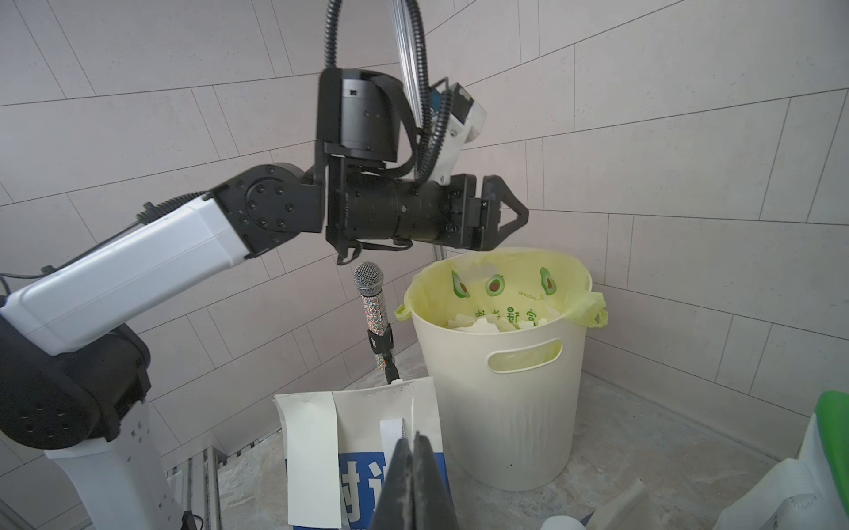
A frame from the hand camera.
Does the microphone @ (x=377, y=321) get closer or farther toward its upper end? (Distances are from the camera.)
Closer

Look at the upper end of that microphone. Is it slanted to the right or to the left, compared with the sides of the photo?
Left

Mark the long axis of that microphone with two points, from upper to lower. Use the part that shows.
(x=364, y=261) and (x=390, y=382)

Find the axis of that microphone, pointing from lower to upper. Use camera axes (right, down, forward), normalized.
(-0.10, -0.87, -0.48)

